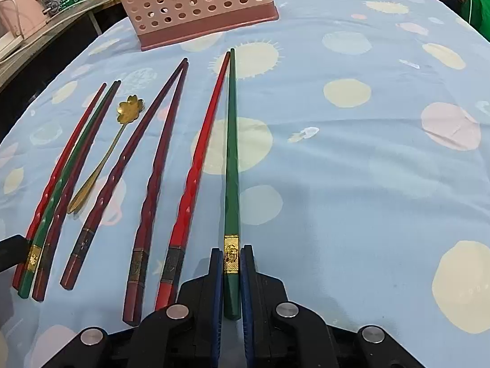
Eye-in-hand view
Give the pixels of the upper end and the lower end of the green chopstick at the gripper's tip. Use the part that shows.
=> [232, 48] and [231, 320]
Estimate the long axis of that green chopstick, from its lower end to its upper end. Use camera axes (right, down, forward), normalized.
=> (-0.03, -0.78, 0.63)
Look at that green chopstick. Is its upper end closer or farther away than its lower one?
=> farther away
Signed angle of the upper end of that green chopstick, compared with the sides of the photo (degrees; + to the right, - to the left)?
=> 0
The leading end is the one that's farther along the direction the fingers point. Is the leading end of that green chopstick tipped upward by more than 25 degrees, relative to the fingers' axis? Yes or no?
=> yes
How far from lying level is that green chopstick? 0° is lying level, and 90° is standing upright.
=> 1 degree
